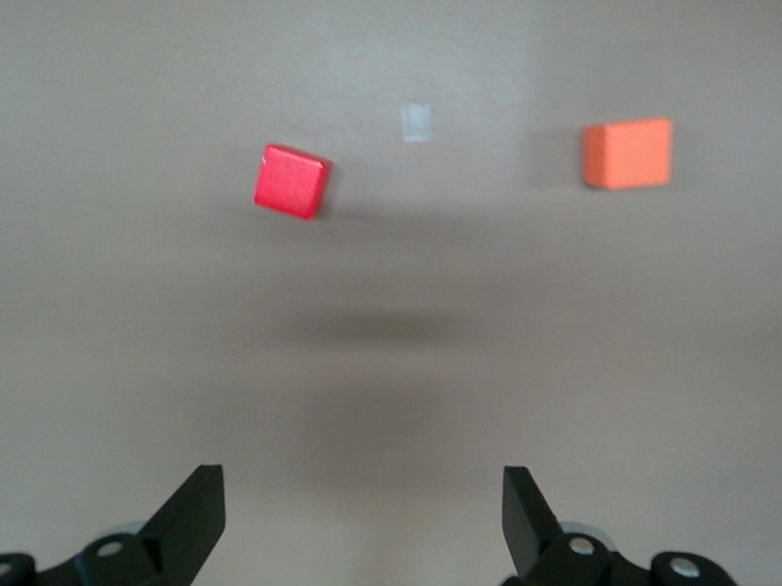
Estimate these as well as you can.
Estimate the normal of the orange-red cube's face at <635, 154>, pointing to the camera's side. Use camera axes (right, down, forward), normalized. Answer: x=-0.06, y=0.30, z=-0.95
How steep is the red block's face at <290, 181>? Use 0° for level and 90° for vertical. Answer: 1 degree
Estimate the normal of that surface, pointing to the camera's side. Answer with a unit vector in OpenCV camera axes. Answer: x=0.03, y=0.29, z=-0.96
